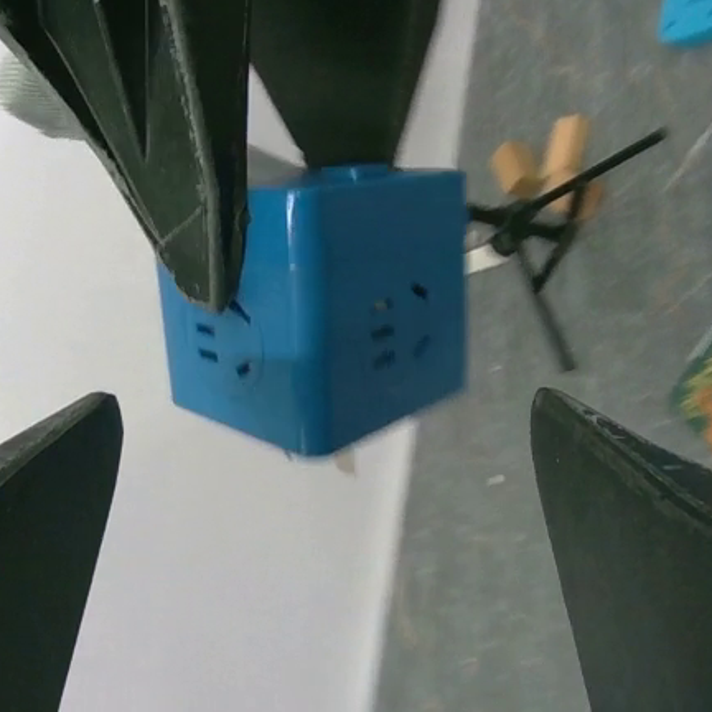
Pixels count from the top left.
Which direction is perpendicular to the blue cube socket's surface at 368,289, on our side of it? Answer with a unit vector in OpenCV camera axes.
[0.66, 0.14, -0.74]

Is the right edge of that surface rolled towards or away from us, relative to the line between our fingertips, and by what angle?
away from us by 39 degrees

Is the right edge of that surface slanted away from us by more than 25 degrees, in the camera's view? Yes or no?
yes

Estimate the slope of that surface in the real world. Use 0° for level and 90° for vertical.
73 degrees

